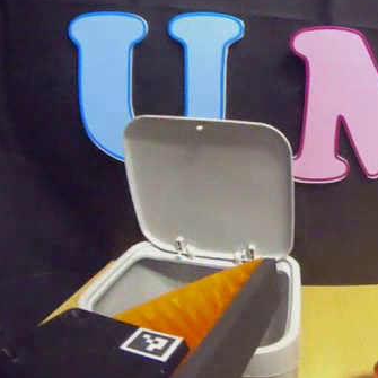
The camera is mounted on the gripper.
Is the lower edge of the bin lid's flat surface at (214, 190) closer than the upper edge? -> no
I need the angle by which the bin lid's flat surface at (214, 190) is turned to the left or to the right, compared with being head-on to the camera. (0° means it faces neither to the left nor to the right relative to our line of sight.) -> left by 14 degrees
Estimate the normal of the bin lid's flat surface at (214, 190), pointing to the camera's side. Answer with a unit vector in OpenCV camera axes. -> x=-0.28, y=0.44, z=-0.85
